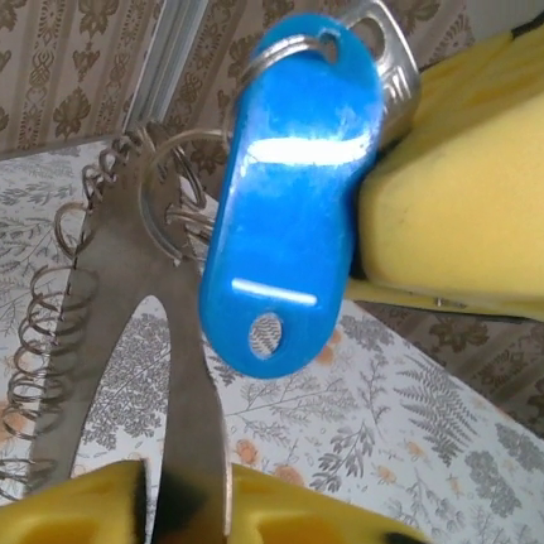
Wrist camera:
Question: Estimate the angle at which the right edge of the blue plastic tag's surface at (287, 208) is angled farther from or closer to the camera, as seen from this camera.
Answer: Farther by 29°

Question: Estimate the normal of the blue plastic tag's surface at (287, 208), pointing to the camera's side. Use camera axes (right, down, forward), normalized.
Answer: [0.45, 0.06, -0.89]

